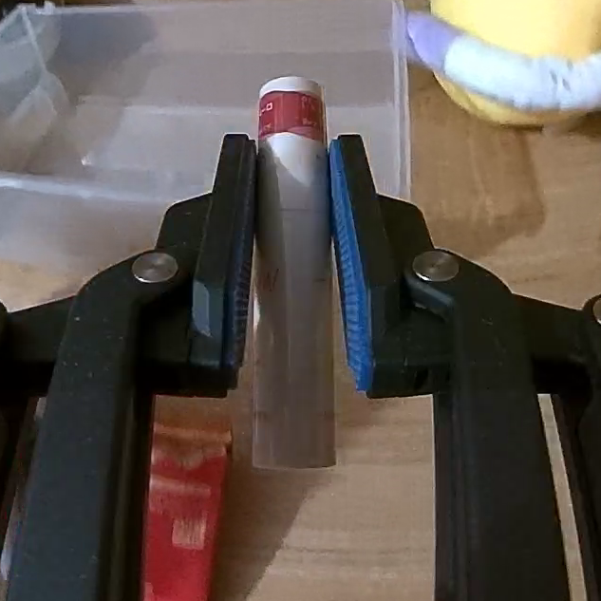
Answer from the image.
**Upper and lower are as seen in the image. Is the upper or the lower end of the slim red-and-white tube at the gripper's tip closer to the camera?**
lower

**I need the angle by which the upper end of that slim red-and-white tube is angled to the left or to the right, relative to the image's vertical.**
0°

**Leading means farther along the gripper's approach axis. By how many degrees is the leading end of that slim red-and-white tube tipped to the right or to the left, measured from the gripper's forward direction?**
1° right

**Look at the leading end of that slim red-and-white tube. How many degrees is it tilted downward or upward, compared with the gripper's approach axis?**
36° up

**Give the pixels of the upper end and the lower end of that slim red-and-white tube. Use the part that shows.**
(295, 76) and (294, 470)

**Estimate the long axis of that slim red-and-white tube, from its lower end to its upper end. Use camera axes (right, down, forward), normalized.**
(0.00, -0.98, 0.19)

